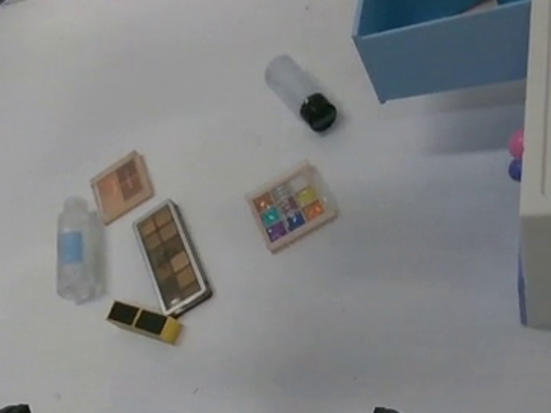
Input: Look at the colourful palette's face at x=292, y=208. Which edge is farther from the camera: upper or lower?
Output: Upper
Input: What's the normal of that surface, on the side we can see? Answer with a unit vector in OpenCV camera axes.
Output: (-0.37, -0.51, -0.78)
